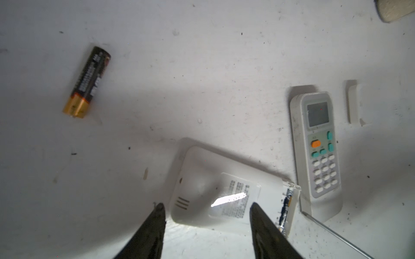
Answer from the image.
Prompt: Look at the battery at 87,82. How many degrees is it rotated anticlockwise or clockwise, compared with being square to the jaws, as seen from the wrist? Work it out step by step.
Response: Ends: upper 102,48; lower 72,116
Axis, lower to upper (right, down, forward): x=0.32, y=-0.94, z=0.10
Fingers: x=-0.02, y=-0.47, z=0.88
Result: clockwise by 22 degrees

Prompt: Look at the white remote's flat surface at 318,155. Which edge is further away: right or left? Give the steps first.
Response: Normal (right, down, forward): x=0.36, y=0.02, z=-0.93
Result: the right edge

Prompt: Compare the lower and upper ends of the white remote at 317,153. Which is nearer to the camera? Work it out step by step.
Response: Ends: upper 309,92; lower 326,222
Axis, lower to upper (right, down, forward): x=-0.19, y=-0.98, z=-0.09
Result: the upper end

